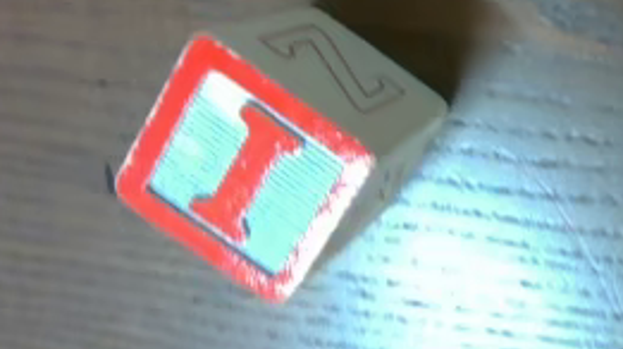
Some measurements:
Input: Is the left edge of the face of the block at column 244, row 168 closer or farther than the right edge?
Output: farther
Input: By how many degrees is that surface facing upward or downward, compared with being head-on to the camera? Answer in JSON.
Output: {"direction": "down", "degrees": 19}
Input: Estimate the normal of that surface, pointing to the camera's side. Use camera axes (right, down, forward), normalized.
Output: (-0.45, 0.29, -0.84)
